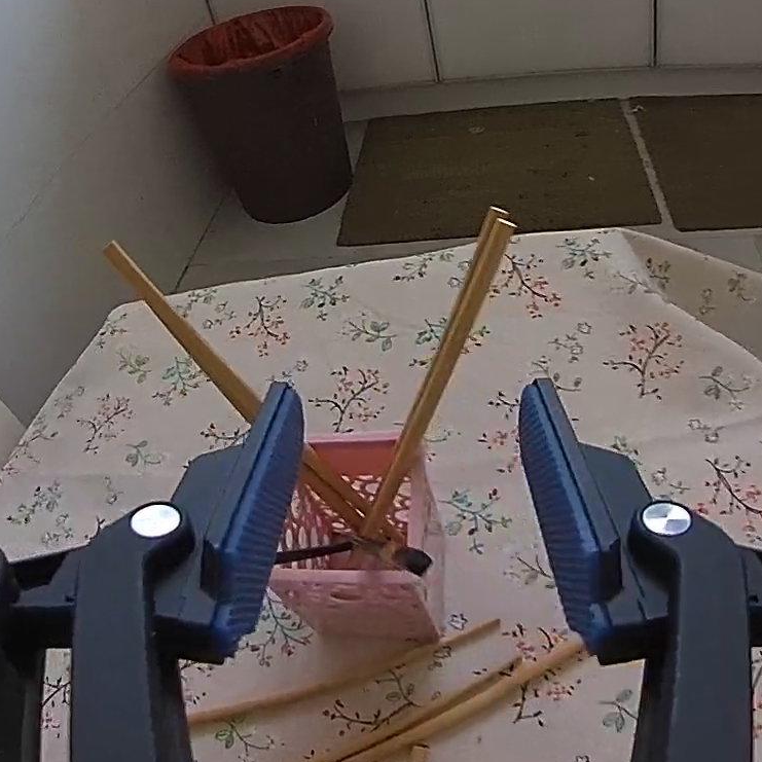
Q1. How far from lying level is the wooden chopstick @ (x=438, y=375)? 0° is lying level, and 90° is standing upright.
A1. 49 degrees

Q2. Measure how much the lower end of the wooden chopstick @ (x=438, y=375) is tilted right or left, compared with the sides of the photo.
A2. Left by 23 degrees

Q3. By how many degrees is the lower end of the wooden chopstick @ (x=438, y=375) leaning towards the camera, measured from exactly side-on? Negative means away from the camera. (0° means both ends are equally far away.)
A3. -23

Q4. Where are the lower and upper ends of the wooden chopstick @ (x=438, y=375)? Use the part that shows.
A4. (x=368, y=535) and (x=505, y=212)

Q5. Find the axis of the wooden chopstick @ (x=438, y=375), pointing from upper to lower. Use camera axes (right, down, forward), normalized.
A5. (-0.34, 0.85, 0.40)

